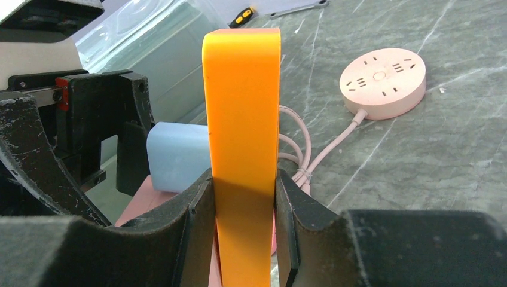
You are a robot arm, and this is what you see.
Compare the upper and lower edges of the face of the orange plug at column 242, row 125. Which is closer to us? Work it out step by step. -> Normal (right, down, forward): [-0.06, 0.52, -0.85]
Result: Upper.
